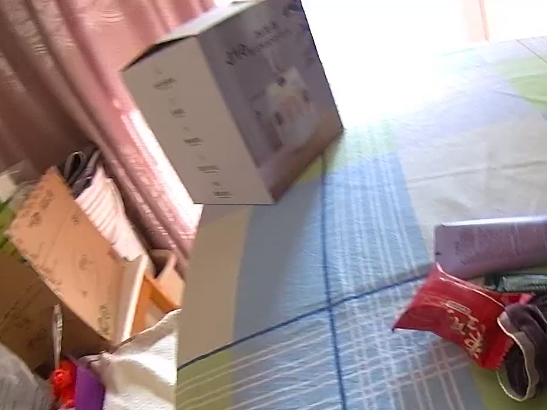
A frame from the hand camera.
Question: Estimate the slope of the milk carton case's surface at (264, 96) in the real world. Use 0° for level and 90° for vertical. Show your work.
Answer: Normal (right, down, forward): x=0.71, y=0.05, z=-0.70
Up: x=-0.44, y=-0.77, z=-0.47
Result: 89 degrees

